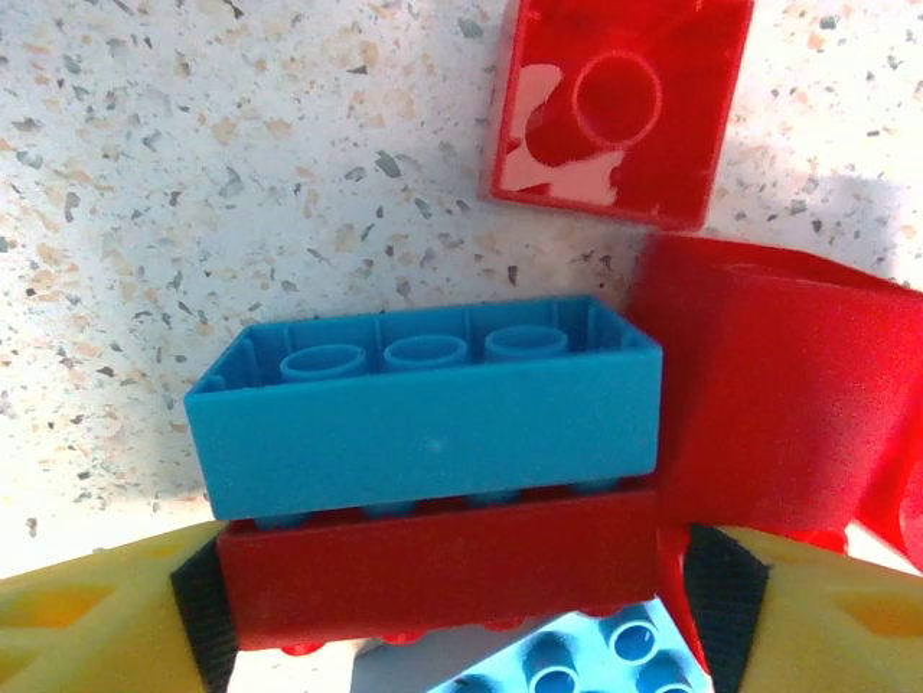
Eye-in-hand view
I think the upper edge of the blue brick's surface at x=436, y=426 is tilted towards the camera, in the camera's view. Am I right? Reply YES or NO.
YES

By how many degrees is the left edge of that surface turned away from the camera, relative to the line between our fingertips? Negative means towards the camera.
-6

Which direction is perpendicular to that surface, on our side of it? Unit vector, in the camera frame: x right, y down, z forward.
x=0.09, y=0.24, z=-0.97

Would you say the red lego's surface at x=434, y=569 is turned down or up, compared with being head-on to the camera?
down

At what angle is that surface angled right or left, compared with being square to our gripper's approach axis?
right by 6°

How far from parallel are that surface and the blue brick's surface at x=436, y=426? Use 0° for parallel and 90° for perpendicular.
0°

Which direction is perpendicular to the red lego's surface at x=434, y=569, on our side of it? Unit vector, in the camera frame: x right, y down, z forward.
x=0.09, y=0.24, z=-0.97

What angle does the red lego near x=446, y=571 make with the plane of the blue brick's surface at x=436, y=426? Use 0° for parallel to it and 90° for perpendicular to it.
0°

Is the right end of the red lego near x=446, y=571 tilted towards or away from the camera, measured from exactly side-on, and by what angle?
0°

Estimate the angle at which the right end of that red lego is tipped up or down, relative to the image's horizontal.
up by 8°

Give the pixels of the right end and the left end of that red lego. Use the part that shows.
x=665, y=540 and x=216, y=600

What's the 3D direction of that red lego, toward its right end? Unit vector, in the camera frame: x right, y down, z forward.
x=0.99, y=-0.11, z=0.07

